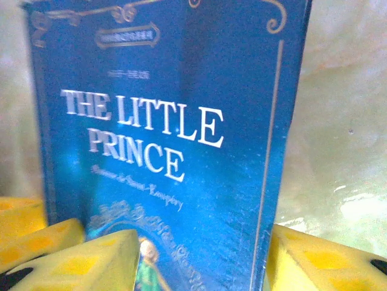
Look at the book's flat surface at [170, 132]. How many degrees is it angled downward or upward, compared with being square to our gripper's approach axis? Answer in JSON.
{"direction": "up", "degrees": 15}
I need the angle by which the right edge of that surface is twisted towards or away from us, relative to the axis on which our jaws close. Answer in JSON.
{"direction": "towards", "degrees": 29}
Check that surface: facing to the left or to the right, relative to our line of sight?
left
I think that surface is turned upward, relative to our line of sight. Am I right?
no
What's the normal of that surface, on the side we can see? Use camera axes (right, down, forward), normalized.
(-0.50, 0.16, -0.85)
